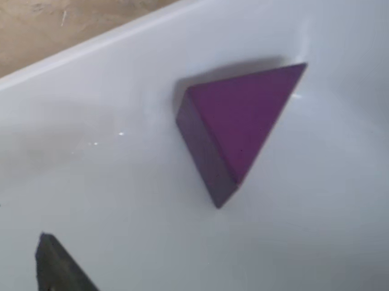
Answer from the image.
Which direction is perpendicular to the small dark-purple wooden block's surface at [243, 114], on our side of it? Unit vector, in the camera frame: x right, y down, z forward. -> (0.20, -0.30, -0.93)
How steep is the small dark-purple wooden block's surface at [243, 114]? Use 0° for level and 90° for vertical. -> 2°
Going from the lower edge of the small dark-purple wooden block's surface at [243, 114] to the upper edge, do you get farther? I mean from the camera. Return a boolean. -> true
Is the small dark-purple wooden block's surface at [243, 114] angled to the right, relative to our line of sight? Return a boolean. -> true
